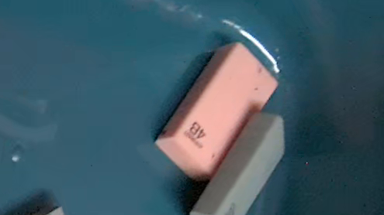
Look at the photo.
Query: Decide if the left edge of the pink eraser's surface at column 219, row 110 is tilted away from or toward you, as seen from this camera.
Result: toward
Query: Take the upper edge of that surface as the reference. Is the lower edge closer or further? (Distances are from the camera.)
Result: closer
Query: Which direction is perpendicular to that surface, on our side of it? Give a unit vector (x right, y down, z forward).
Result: (0.69, -0.16, -0.71)
